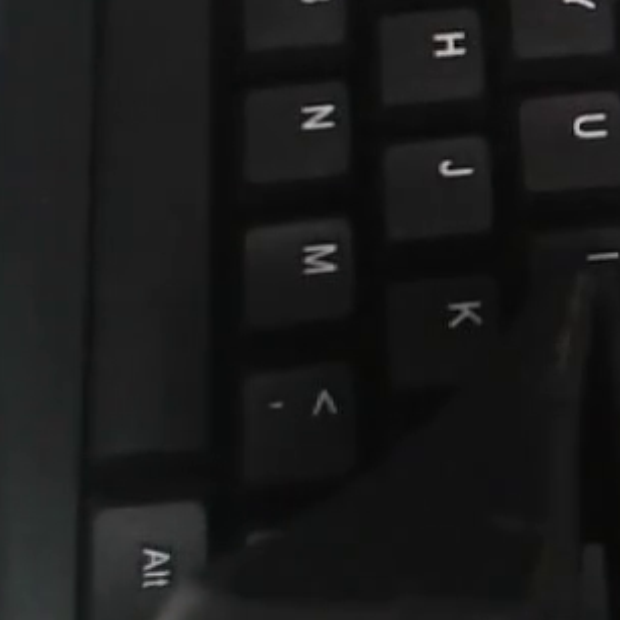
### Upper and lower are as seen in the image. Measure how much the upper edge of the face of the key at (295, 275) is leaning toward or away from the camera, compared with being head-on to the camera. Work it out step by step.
Normal (right, down, forward): [-0.28, -0.04, -0.96]
Result: away from the camera by 4 degrees

